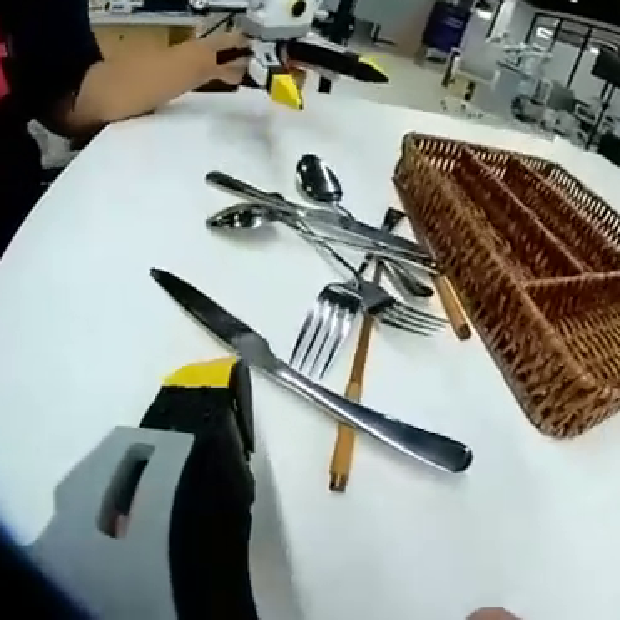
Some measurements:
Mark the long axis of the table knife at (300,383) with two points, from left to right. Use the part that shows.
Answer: (154,265) and (468,465)
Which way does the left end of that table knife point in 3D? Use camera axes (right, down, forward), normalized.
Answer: (-0.80, -0.45, 0.41)
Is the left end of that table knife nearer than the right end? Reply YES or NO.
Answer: NO
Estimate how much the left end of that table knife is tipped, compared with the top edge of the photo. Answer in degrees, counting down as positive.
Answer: -33
